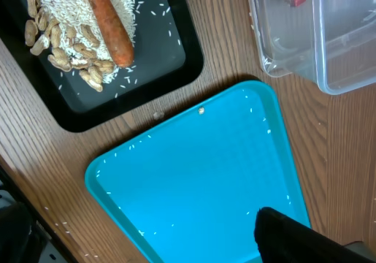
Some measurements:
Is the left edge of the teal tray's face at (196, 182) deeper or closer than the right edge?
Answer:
closer
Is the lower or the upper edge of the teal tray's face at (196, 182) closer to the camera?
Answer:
upper
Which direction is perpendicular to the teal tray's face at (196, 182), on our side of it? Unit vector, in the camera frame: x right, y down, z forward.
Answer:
x=0.28, y=0.44, z=-0.85
